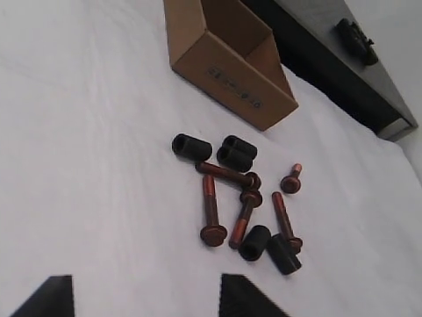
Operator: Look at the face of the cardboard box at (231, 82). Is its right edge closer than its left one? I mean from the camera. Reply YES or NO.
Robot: NO
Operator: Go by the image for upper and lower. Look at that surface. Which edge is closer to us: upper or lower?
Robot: Upper.
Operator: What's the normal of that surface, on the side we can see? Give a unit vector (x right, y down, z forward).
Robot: [0.14, 0.74, -0.65]
